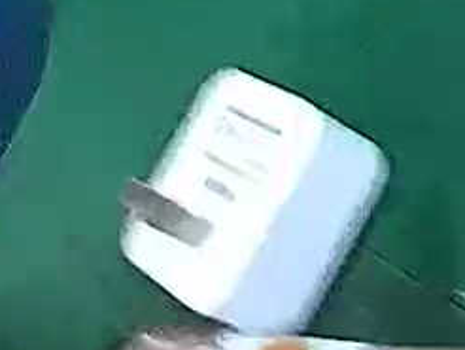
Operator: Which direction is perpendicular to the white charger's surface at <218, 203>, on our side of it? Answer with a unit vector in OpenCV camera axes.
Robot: [-0.69, -0.36, -0.62]
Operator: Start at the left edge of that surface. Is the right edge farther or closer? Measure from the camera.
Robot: Closer
